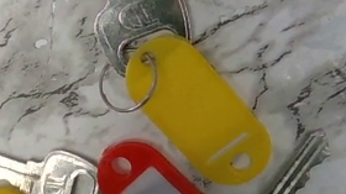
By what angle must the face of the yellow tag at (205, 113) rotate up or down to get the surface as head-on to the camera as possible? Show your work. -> Normal (right, down, forward): x=-0.09, y=0.30, z=-0.95
Result: Turn it up by 19°
